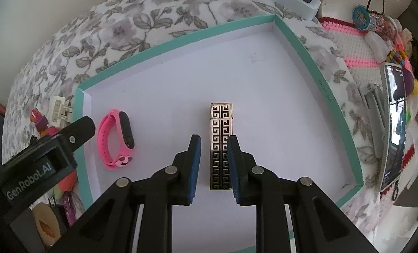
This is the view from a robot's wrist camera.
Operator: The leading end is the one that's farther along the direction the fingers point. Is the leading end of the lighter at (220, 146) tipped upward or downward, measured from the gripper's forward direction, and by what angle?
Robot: 54 degrees up.
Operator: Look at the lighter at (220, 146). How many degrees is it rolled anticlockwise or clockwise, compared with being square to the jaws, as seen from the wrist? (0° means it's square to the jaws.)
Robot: 3 degrees clockwise.
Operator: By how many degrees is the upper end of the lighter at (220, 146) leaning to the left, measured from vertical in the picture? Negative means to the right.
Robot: -2
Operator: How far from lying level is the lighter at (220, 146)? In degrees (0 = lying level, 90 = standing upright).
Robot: 1 degree.
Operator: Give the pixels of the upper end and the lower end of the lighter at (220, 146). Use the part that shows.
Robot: (221, 102) and (218, 190)
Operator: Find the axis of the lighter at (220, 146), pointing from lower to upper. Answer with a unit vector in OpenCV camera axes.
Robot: [0.05, -0.98, 0.19]
